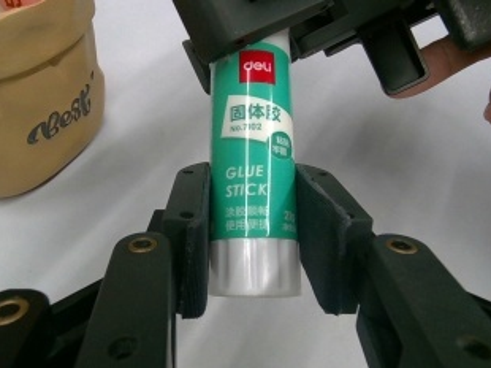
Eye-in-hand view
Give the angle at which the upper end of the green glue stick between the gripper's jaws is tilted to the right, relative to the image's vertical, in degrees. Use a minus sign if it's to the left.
-2
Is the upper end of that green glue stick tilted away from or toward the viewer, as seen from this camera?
Away from the viewer
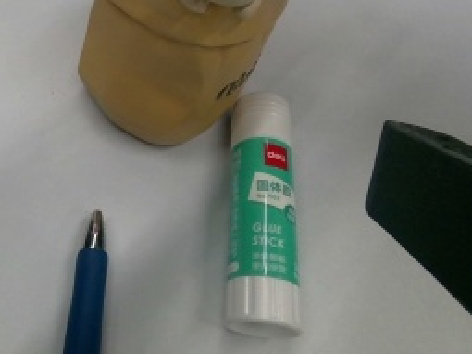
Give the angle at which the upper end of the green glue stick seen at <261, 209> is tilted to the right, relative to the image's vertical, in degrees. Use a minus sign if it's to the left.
-2
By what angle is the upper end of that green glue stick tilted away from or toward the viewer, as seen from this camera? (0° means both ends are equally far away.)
28° away from the viewer
